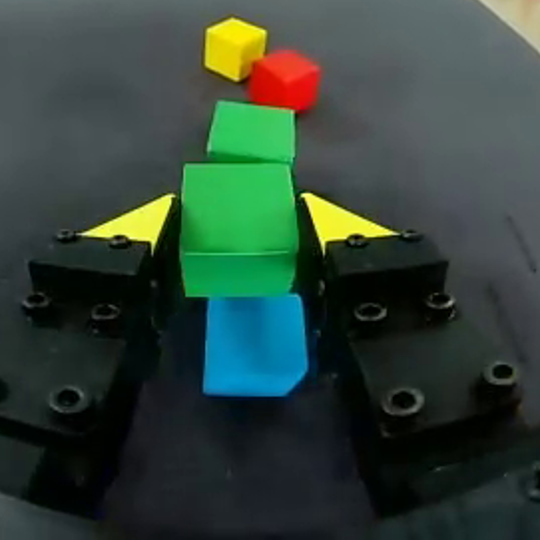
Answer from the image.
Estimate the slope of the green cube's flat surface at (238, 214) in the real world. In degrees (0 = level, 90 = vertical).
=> 5°
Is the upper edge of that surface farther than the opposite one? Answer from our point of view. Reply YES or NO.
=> YES
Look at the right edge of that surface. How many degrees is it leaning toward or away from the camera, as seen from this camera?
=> 0°
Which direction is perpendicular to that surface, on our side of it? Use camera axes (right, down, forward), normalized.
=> [0.05, -0.53, -0.84]
